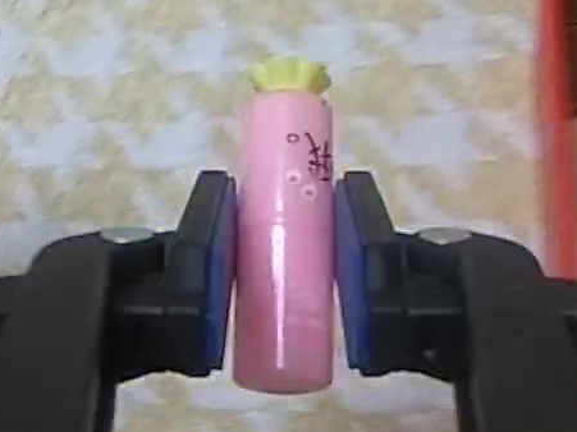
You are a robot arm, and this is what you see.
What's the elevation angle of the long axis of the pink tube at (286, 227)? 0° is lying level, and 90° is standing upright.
0°
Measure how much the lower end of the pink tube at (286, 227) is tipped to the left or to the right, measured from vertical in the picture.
4° left
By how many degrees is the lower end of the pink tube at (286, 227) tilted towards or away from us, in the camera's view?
30° towards
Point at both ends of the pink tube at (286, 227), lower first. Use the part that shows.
(274, 392) and (298, 60)
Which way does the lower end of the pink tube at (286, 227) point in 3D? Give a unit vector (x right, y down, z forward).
[-0.06, 0.87, -0.49]
